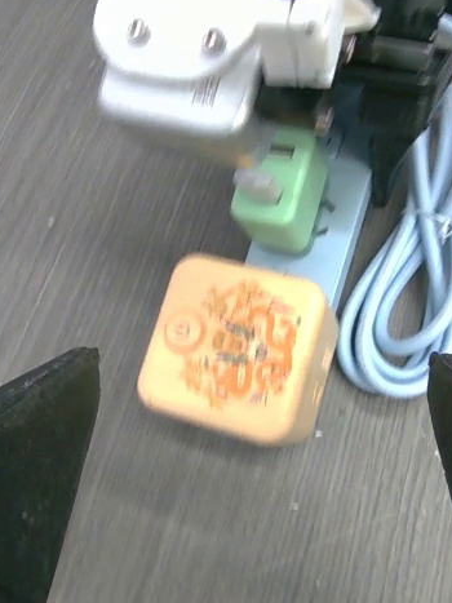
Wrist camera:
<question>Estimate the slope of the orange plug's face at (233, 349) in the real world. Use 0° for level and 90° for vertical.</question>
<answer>12 deg</answer>
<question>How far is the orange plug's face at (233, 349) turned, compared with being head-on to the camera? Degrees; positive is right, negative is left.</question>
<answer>-14</answer>
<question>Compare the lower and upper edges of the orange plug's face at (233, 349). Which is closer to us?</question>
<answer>lower</answer>
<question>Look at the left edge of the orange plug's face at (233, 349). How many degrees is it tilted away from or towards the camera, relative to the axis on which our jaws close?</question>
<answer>away by 10 deg</answer>
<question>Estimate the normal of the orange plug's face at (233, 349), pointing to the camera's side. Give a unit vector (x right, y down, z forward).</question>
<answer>[-0.24, -0.22, -0.95]</answer>
